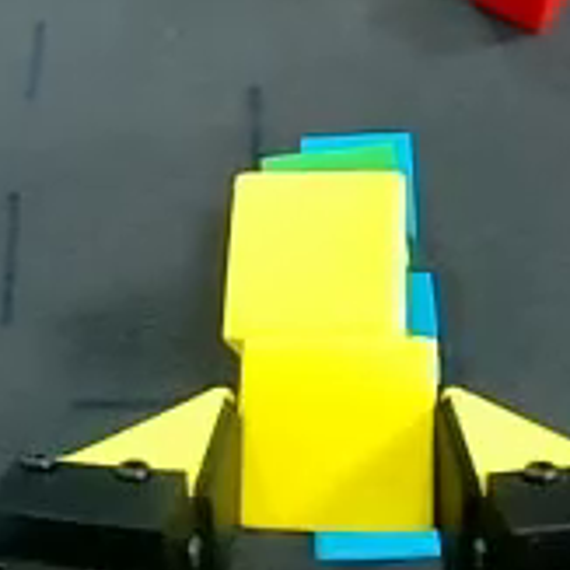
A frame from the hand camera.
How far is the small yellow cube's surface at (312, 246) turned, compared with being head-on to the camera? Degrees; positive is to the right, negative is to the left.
-5

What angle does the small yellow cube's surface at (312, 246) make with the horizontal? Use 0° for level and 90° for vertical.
1°.

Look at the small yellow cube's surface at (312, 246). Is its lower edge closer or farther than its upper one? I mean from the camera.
Closer.

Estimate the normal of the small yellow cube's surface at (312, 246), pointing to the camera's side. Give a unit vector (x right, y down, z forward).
(-0.12, -0.28, -0.95)

